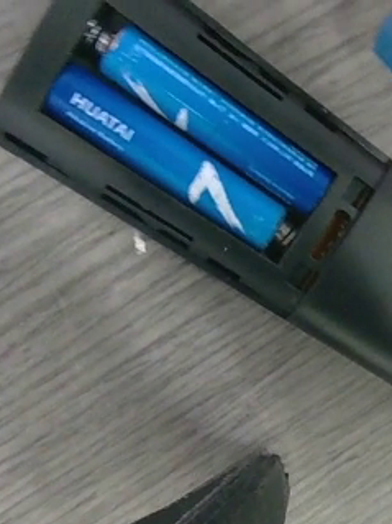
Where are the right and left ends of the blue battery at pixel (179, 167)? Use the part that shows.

(284, 237) and (53, 84)

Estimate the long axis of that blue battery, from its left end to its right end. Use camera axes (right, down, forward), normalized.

[0.85, 0.52, -0.04]

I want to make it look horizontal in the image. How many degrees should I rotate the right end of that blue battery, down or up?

turn it 33 degrees up

